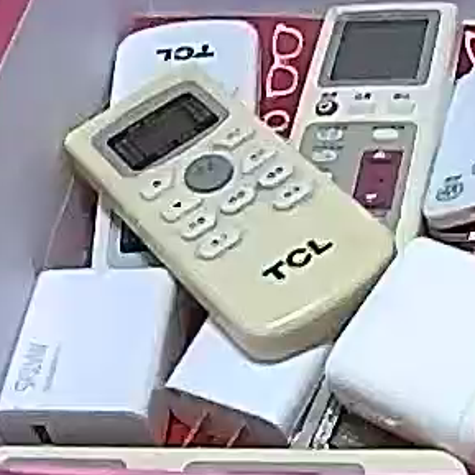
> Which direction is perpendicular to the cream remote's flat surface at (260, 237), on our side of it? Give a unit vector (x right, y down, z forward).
x=-0.22, y=-0.63, z=-0.74
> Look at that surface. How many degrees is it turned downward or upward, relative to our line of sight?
40° up
